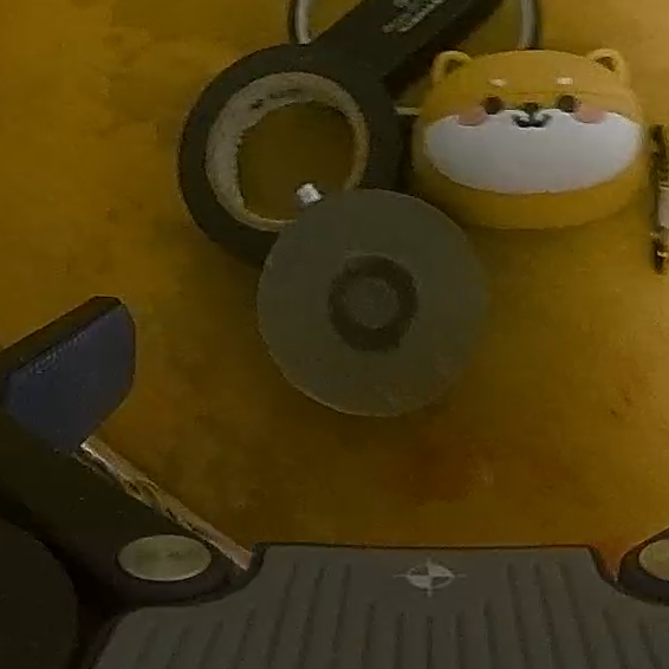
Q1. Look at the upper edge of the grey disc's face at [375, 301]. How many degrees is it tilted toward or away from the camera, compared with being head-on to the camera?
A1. 1 deg toward the camera

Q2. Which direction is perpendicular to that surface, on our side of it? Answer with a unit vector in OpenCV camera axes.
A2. [-0.03, 0.05, -1.00]

